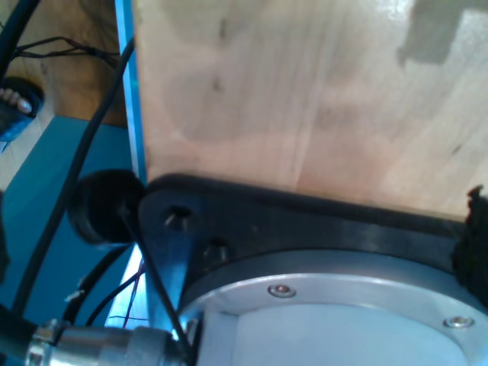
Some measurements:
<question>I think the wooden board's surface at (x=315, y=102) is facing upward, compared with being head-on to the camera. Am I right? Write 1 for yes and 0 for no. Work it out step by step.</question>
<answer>Normal (right, down, forward): [-0.13, 0.70, -0.70]
Result: 0</answer>
